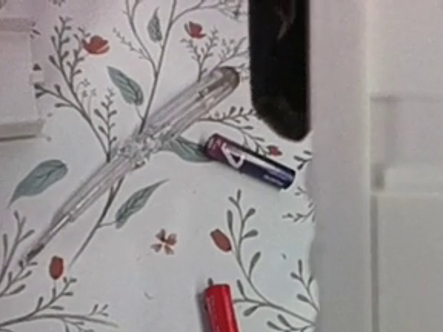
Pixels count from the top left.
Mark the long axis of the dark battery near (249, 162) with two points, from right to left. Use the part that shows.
(292, 183) and (206, 143)
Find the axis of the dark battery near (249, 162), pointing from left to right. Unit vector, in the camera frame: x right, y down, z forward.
(0.87, 0.40, 0.29)
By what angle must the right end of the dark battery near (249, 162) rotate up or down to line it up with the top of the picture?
turn it up by 25 deg
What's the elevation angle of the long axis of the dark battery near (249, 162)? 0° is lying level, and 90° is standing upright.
1 deg
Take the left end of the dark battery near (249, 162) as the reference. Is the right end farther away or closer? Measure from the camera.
farther away
